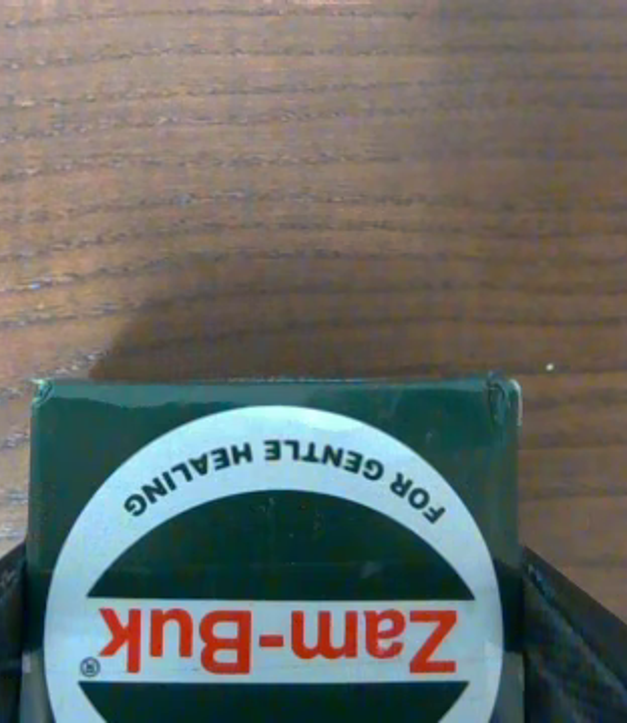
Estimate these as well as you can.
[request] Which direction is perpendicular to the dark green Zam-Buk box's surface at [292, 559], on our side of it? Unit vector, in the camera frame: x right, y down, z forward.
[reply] (0.08, -0.11, -0.99)
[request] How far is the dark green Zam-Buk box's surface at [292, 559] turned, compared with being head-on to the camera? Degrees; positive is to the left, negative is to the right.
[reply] -2
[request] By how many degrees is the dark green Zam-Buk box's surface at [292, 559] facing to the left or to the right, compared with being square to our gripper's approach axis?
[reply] 2° to the right
